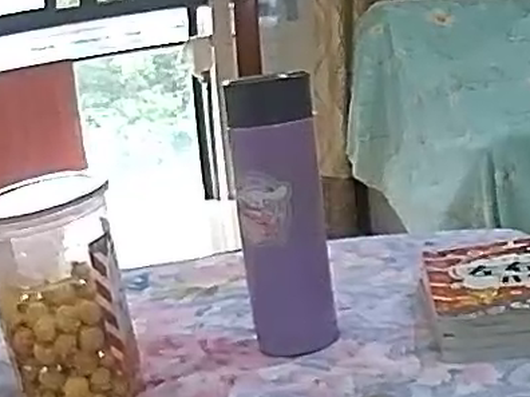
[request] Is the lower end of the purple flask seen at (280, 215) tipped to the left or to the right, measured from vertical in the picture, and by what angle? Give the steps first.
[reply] Ends: lower (301, 356); upper (264, 73)
Result: To the right by 7°
